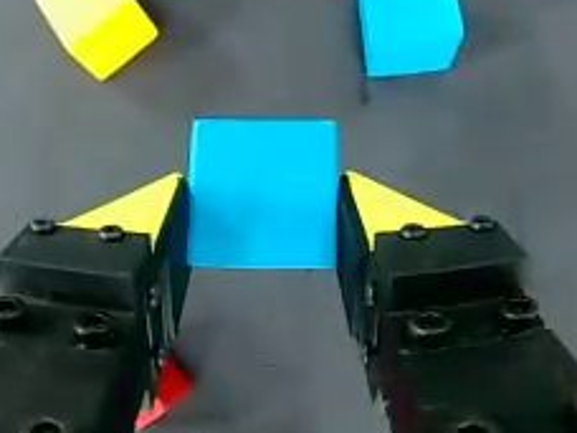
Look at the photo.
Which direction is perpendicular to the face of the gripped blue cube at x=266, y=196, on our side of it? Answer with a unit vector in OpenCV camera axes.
x=0.03, y=0.00, z=-1.00

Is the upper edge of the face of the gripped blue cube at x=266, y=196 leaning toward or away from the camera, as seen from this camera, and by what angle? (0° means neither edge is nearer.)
Away by 2°.

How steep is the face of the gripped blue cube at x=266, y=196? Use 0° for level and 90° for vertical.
9°.

